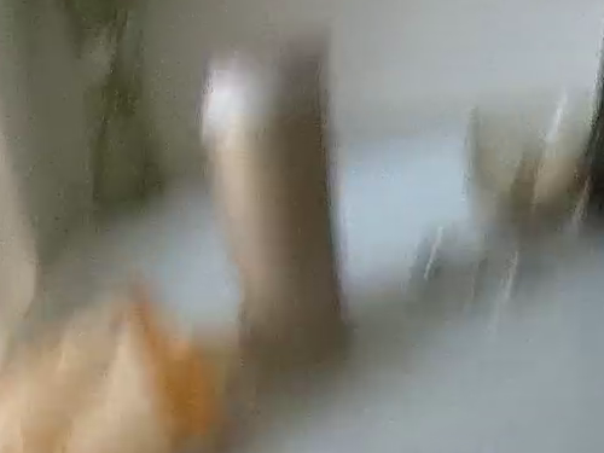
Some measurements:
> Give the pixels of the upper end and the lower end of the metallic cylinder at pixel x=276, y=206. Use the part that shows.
x=264, y=46 and x=303, y=366
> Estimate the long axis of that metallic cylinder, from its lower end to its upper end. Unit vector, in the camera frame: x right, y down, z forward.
(-0.17, -0.91, -0.37)
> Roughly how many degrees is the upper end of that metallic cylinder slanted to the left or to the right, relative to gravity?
0 deg
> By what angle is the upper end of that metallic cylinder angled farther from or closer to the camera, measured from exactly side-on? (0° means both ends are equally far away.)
21 deg closer to the camera
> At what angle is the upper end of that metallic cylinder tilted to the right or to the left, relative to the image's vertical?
7 deg to the left
